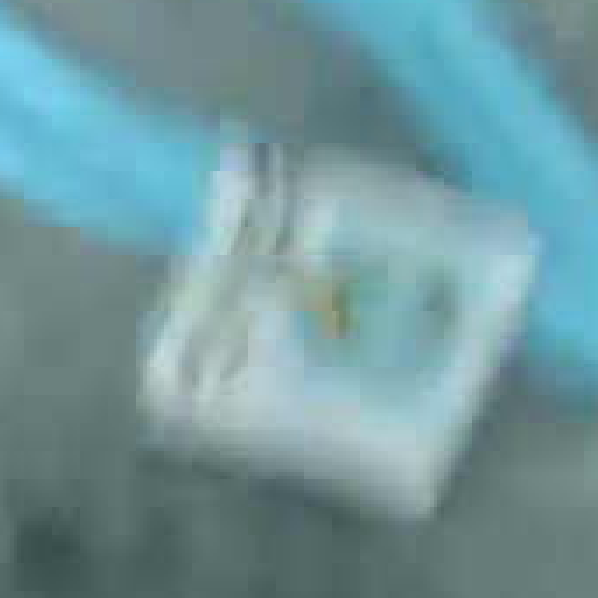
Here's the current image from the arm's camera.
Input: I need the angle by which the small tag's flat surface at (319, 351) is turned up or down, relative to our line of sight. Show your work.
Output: Normal (right, down, forward): x=0.05, y=-0.27, z=-0.96
Result: 14° up
